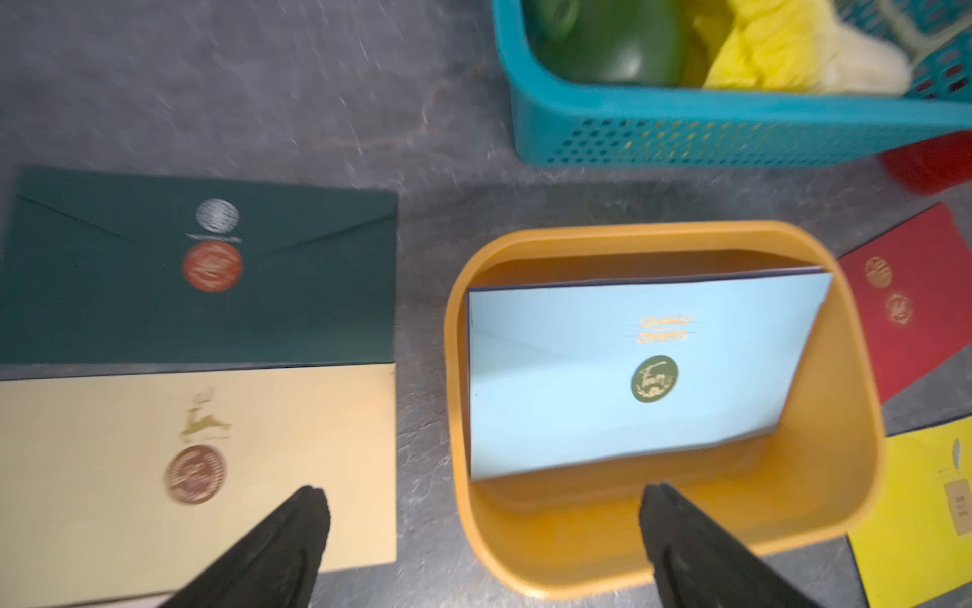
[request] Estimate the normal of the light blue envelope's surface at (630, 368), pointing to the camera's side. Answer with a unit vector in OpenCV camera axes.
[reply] (0.21, 0.33, -0.92)
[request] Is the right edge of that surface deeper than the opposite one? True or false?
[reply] true
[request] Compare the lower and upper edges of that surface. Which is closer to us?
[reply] the upper edge
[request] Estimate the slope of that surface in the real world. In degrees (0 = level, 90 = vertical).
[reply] 28 degrees
